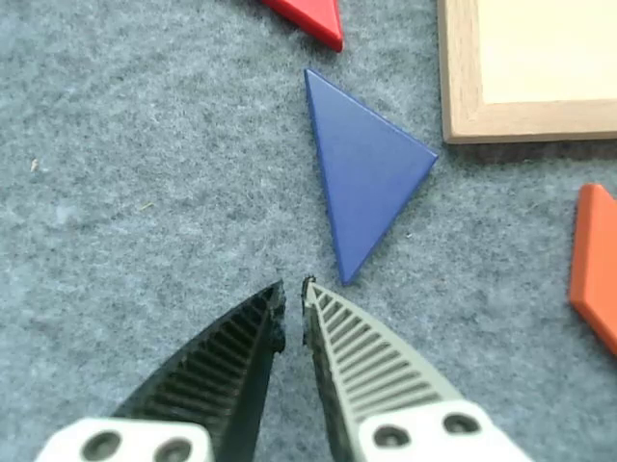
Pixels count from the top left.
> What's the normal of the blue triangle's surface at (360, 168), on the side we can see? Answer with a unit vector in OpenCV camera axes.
[-0.06, -0.04, -1.00]
